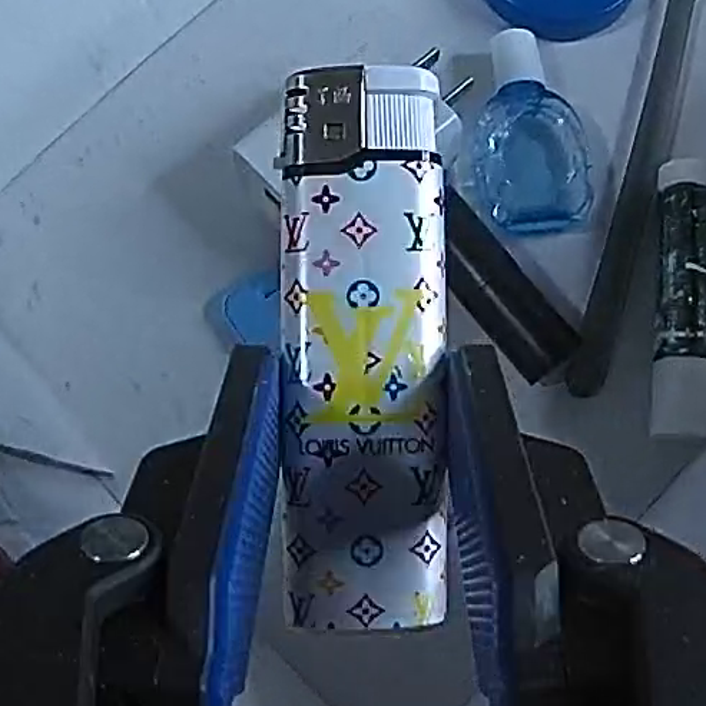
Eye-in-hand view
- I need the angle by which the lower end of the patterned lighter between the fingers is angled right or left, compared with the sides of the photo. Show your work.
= Ends: lower x=366, y=629; upper x=361, y=66
Result: 1 deg right
